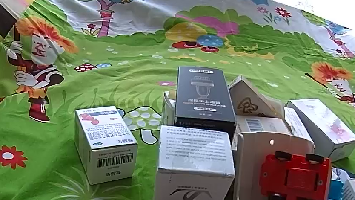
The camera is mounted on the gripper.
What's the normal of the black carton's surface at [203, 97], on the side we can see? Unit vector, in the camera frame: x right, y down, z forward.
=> (0.04, -0.86, -0.51)
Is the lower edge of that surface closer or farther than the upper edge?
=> closer
